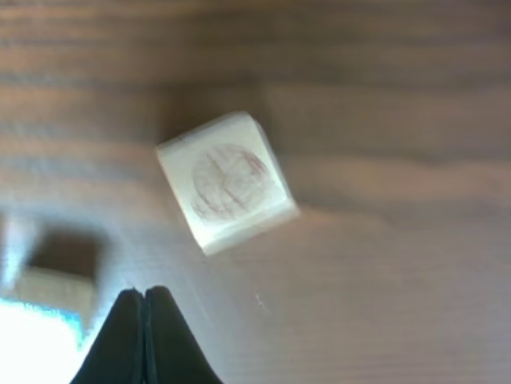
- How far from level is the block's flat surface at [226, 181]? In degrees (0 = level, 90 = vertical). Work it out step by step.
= Normal (right, down, forward): [0.21, 0.18, -0.96]
Up: [0.23, 0.16, -0.96]
Result: 2°.
